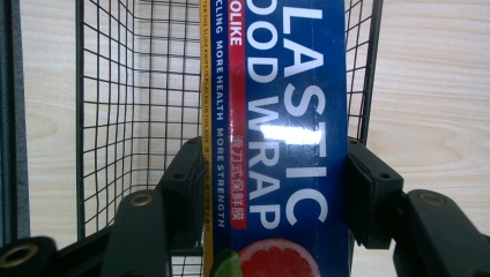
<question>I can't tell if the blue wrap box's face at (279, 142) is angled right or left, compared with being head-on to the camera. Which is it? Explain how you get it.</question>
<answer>Normal (right, down, forward): x=0.14, y=-0.05, z=-0.99
Result: right</answer>
